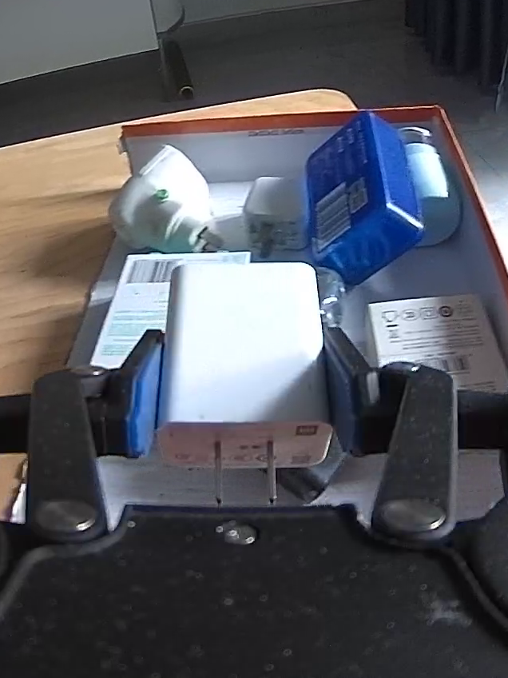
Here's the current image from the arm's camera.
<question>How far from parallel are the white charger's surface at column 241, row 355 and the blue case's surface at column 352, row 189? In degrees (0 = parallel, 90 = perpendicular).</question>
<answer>51°</answer>
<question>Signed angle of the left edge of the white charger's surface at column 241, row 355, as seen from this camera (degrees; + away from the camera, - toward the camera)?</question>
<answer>0</answer>
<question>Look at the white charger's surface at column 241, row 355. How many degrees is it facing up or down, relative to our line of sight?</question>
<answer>36° up</answer>
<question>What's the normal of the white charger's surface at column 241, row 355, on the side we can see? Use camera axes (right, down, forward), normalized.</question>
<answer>(0.02, -0.60, -0.80)</answer>
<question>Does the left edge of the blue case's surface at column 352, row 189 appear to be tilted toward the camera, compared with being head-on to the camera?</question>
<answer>nope</answer>
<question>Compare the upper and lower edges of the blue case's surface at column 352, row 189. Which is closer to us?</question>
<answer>lower</answer>
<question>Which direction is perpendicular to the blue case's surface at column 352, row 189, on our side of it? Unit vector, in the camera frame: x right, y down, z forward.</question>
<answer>(-0.77, -0.34, -0.54)</answer>
